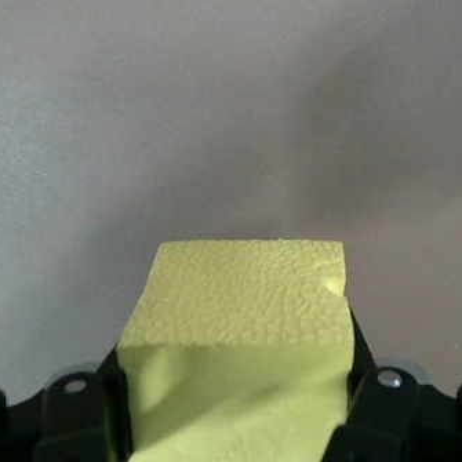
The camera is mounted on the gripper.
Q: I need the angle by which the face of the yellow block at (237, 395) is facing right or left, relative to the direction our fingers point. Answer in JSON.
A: {"direction": "left", "degrees": 2}
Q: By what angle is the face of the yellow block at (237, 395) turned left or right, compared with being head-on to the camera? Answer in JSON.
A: {"direction": "left", "degrees": 6}
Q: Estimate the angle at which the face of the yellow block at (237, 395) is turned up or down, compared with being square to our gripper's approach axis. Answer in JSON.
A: {"direction": "down", "degrees": 4}
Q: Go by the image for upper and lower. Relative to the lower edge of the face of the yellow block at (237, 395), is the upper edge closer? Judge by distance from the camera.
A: Yep.
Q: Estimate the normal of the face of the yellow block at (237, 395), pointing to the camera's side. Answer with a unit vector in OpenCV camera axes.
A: x=-0.11, y=0.36, z=-0.93
